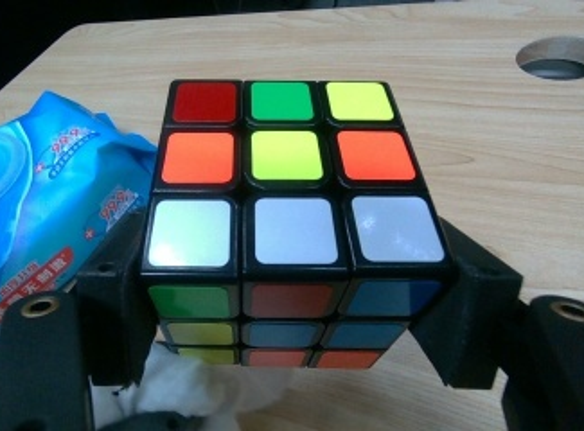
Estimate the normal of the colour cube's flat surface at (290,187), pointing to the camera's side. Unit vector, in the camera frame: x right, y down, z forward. (0.12, -0.51, -0.85)
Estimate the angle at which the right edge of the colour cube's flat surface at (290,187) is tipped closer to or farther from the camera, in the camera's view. Farther by 8°
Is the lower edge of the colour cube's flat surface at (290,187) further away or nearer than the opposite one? Nearer
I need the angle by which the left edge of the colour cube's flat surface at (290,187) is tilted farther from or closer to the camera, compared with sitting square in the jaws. Farther by 1°
